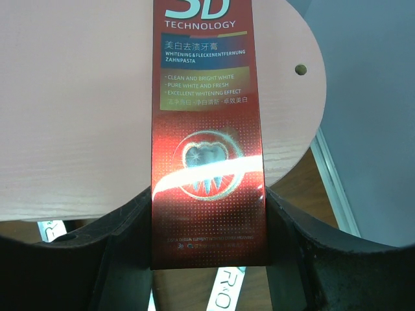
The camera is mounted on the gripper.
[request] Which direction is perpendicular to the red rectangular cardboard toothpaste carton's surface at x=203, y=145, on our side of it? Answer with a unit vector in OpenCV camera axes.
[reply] (0.01, -0.22, -0.98)
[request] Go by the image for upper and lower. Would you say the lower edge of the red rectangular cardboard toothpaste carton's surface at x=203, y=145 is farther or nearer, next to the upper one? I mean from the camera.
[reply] nearer
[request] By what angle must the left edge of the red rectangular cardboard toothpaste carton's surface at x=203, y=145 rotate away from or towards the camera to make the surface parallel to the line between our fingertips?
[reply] turn it 2° away from the camera
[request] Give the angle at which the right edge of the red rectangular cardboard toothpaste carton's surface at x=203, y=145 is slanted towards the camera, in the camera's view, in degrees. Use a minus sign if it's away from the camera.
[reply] 0
